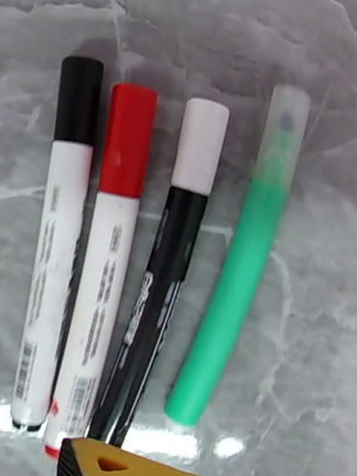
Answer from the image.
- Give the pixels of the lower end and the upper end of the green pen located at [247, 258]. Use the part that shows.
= [177, 422] and [293, 87]
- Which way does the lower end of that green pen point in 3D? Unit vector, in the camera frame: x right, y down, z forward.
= (-0.32, 0.94, 0.08)
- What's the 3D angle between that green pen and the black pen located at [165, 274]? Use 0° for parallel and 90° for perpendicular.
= 2 deg
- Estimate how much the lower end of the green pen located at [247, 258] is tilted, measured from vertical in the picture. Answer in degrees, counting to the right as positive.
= -19
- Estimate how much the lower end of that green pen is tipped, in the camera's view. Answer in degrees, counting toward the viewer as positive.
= -5
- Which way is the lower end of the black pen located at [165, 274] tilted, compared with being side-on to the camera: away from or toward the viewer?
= away from the viewer
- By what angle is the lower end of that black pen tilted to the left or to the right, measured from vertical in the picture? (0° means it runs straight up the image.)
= to the left by 18 deg
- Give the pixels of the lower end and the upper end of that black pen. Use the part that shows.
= [102, 441] and [210, 100]
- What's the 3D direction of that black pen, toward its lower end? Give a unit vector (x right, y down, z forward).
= (-0.29, 0.95, 0.09)
